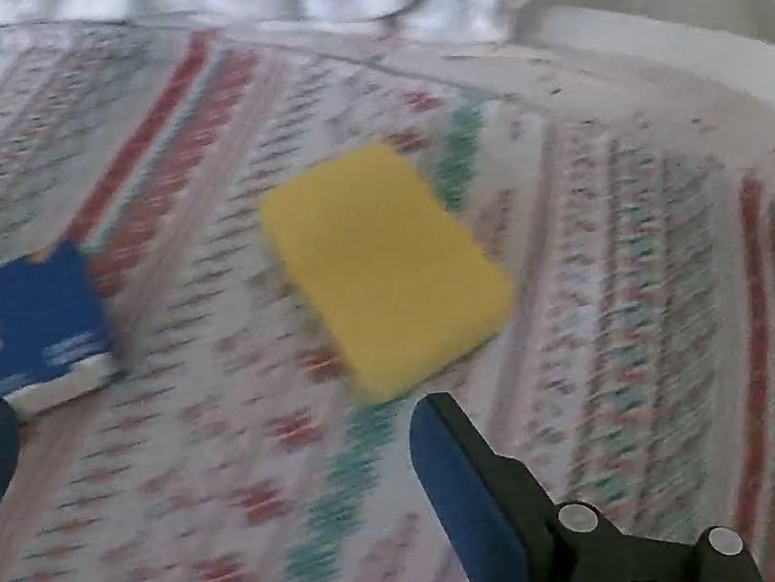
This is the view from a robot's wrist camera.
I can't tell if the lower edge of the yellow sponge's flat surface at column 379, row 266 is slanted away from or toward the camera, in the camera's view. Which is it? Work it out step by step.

Normal (right, down, forward): [0.02, -0.45, -0.89]
Result: Toward

